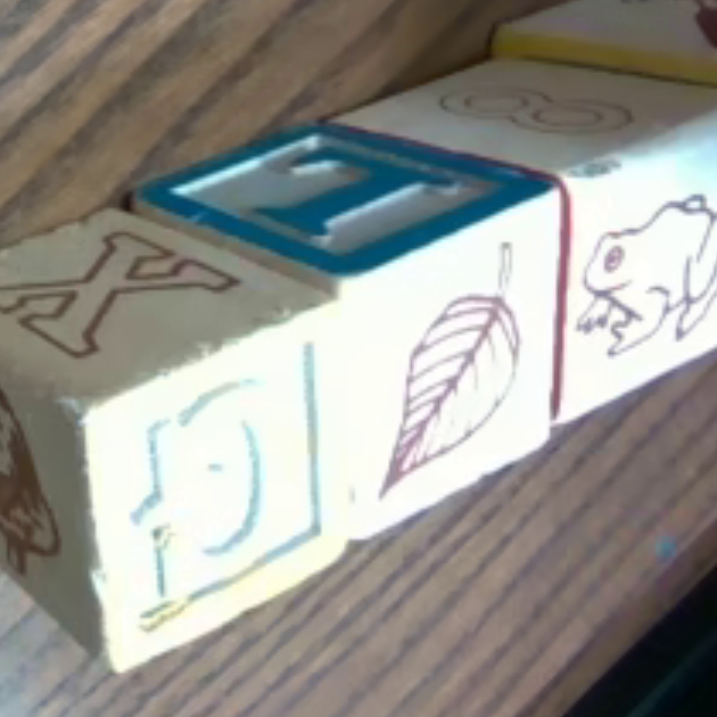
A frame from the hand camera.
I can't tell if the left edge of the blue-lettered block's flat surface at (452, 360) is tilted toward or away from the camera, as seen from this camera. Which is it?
Toward
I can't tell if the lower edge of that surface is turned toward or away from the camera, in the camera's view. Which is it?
Away
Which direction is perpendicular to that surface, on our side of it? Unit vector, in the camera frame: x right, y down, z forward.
[0.74, 0.35, -0.57]
